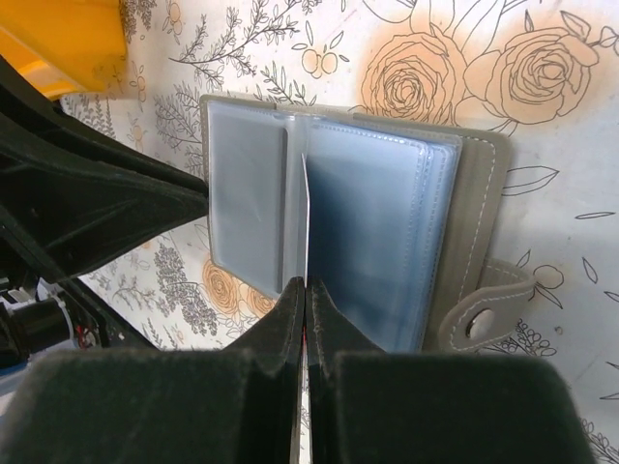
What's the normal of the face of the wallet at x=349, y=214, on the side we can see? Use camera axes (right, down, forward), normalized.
[-0.71, 0.22, -0.67]

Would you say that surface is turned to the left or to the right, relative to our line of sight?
Left

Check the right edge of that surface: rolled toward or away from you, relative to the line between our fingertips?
Toward

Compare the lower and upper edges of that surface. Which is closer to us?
The upper edge

